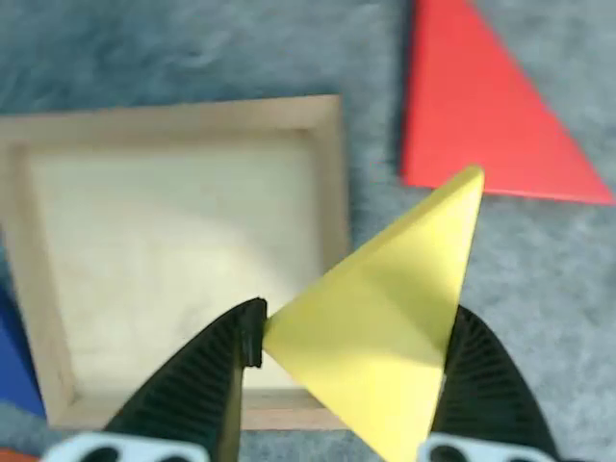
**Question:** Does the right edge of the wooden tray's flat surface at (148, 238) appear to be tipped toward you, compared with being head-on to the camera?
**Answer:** yes

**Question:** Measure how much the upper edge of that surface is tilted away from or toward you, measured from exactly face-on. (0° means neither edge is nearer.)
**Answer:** toward by 16°

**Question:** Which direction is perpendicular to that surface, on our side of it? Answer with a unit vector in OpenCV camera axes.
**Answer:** x=-0.10, y=0.23, z=-0.97

